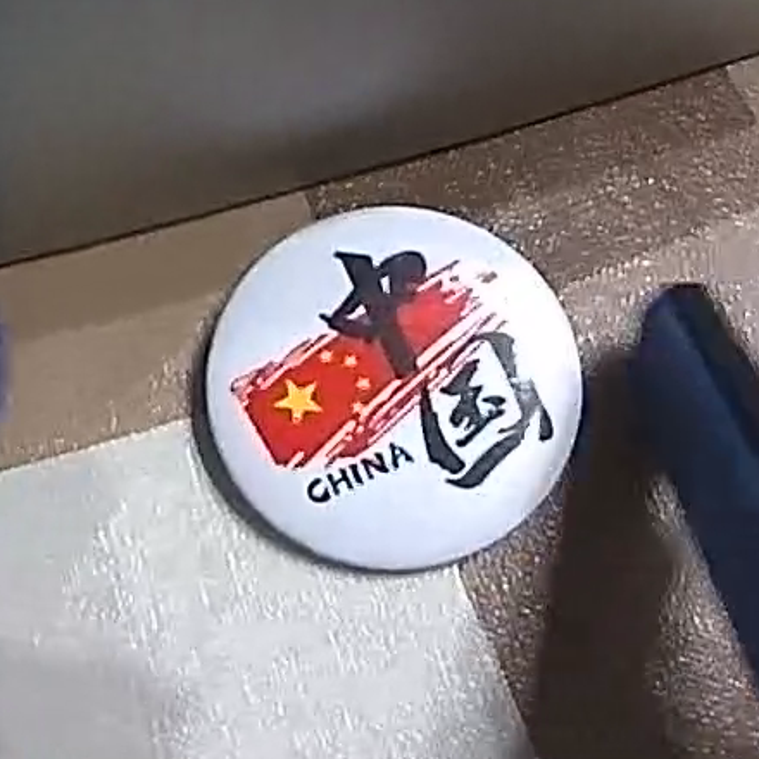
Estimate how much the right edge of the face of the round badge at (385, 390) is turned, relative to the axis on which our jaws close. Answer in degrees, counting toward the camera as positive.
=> -2
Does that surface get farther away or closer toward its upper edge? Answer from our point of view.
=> farther away
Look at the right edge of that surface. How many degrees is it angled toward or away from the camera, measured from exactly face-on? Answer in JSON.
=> {"direction": "away", "degrees": 6}
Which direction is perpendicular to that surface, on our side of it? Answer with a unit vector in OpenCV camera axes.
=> [0.10, -0.20, -0.97]
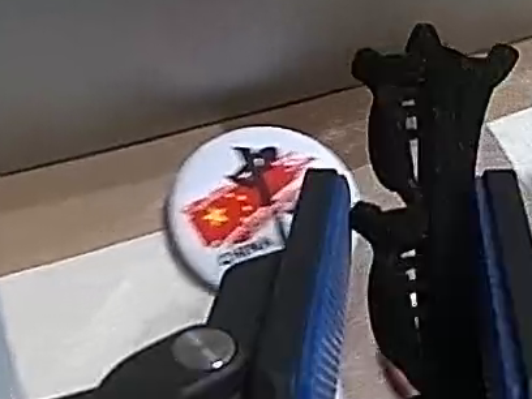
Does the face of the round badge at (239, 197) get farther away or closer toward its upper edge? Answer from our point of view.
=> farther away
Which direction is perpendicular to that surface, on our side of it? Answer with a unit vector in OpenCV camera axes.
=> [0.02, -0.43, -0.90]
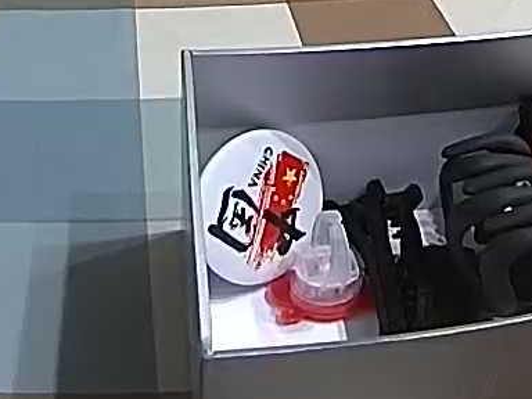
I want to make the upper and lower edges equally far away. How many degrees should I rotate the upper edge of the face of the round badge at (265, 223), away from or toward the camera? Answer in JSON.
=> {"turn": "away", "degrees": 6}
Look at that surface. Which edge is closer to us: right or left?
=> left
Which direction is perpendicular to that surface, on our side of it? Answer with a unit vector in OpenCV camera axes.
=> [0.59, 0.06, -0.81]
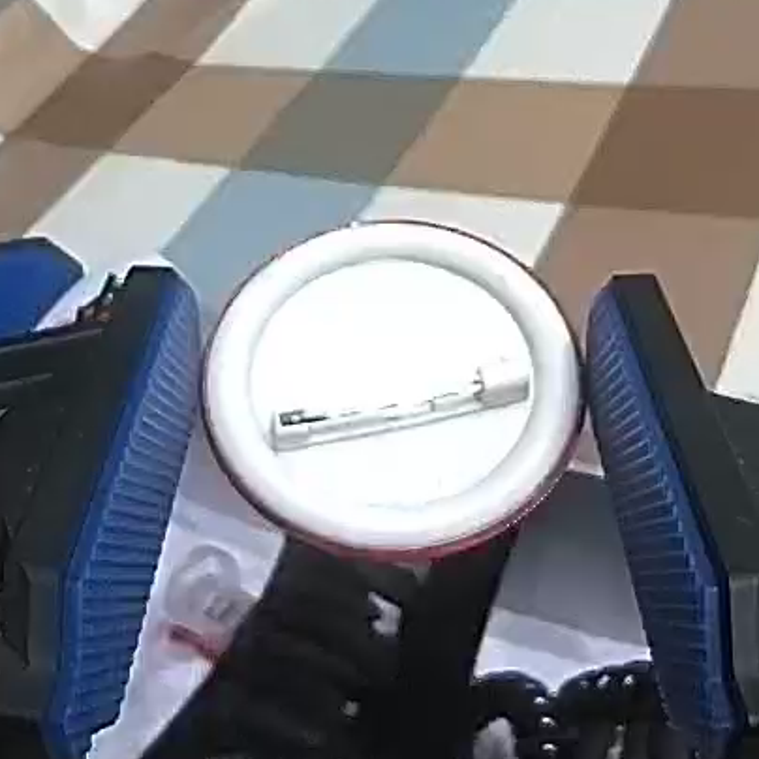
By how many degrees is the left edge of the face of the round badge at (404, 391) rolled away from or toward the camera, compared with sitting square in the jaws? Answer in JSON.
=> {"direction": "away", "degrees": 2}
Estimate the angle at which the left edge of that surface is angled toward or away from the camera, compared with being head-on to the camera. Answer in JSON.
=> {"direction": "away", "degrees": 1}
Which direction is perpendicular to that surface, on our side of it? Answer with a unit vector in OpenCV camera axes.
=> [-0.04, -0.32, -0.95]
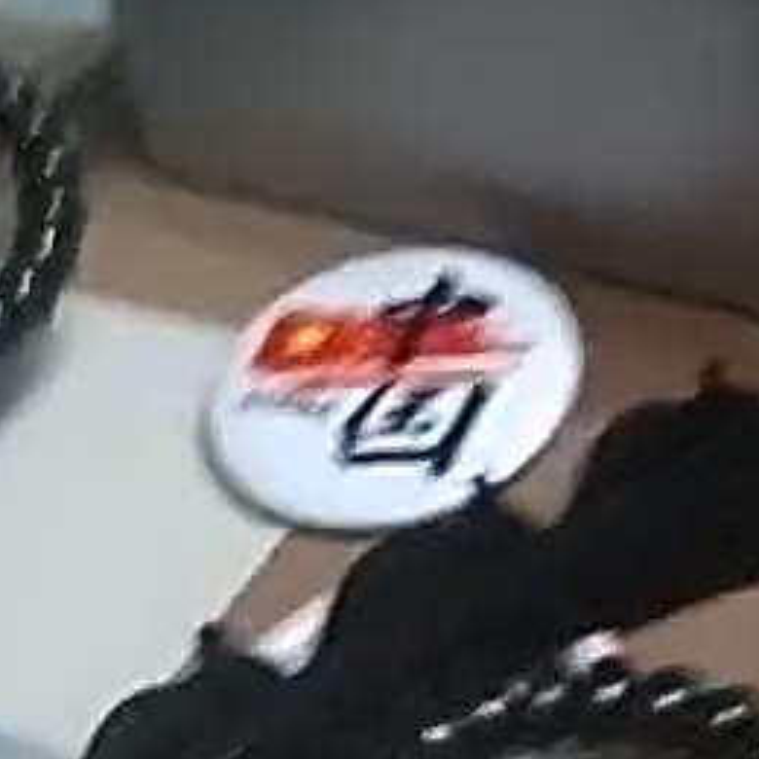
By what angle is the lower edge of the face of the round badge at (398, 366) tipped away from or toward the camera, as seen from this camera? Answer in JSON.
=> {"direction": "toward", "degrees": 45}
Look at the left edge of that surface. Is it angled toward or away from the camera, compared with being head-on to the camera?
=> away
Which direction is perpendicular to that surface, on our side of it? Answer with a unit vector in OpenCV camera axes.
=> [-0.22, -0.68, -0.70]
